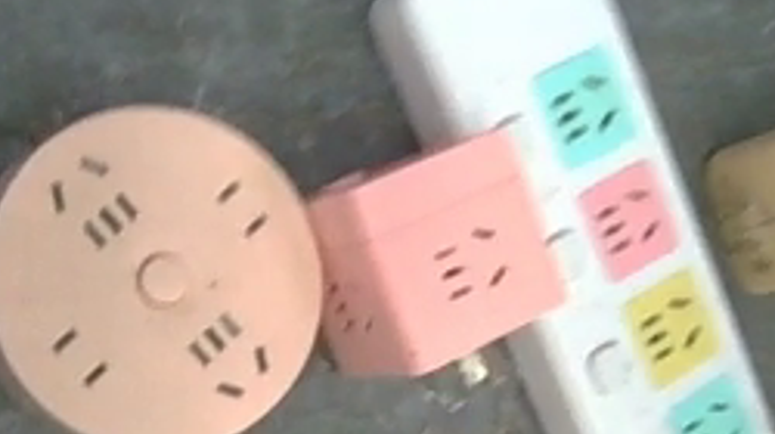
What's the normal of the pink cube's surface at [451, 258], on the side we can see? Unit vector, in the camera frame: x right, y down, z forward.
[0.44, -0.11, -0.89]
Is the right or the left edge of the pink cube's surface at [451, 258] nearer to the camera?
left
